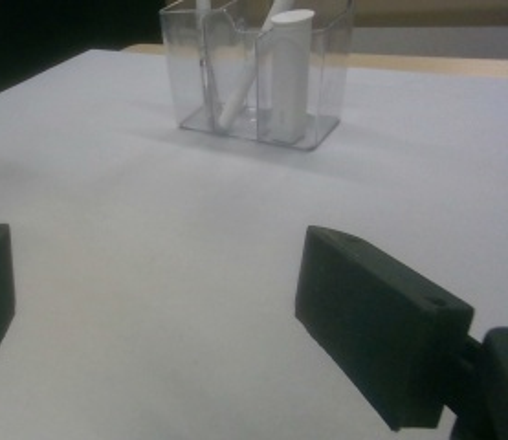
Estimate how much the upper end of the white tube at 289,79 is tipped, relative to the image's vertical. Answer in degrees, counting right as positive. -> 3
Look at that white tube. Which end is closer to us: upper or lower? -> Upper.
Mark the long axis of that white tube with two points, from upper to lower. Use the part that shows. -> 293,11 and 286,142
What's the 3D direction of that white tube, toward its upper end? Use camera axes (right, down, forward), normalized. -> x=0.00, y=-0.73, z=-0.68
